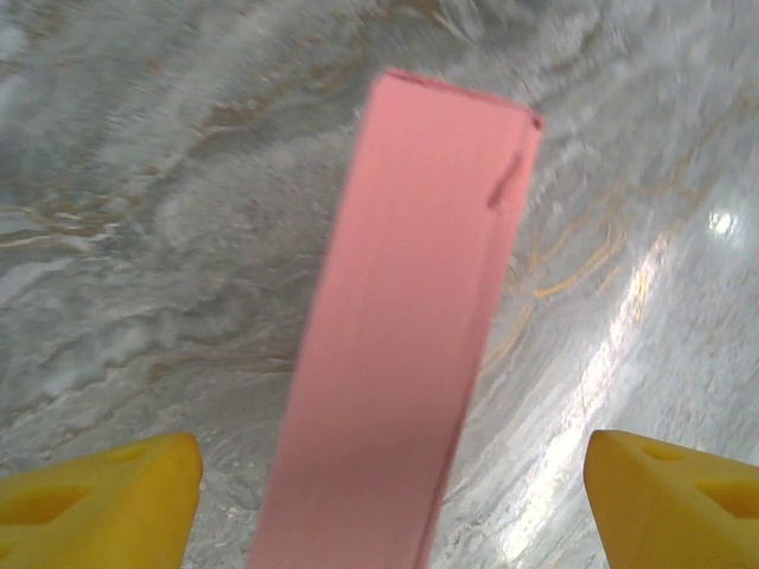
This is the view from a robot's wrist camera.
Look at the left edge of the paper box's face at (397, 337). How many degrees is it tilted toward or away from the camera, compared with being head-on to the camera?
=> 2 deg toward
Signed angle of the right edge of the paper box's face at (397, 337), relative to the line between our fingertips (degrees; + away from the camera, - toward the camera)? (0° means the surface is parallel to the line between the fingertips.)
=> 1
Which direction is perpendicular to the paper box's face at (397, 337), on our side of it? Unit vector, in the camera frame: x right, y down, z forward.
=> (-0.01, -0.01, -1.00)
